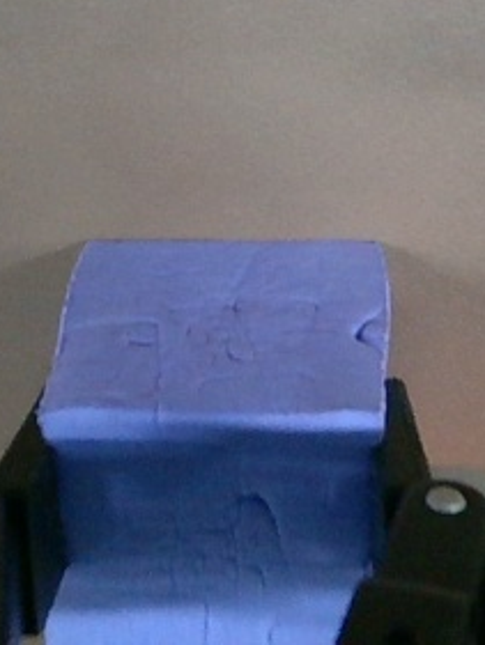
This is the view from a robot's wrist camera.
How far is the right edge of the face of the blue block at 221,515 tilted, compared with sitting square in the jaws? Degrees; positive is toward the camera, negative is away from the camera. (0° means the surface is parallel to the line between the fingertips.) 1
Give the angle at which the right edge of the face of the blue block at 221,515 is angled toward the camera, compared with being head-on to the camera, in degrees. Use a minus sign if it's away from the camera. 4
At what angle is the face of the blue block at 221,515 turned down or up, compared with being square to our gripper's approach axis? 4° down
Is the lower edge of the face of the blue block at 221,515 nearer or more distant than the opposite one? more distant
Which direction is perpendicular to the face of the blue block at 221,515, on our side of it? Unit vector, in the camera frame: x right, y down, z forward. x=-0.04, y=0.42, z=-0.91
